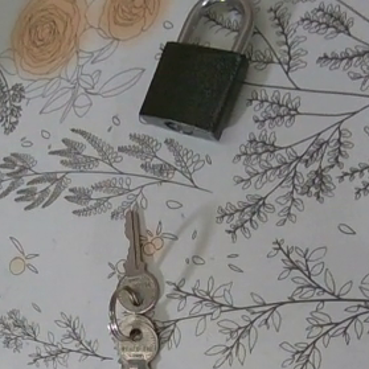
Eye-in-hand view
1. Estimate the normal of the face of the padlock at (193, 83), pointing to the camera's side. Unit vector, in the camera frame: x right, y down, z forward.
x=-0.37, y=-0.27, z=-0.89
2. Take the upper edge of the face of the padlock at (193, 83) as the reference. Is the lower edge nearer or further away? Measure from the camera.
Nearer.
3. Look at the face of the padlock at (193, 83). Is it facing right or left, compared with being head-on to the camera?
Left.
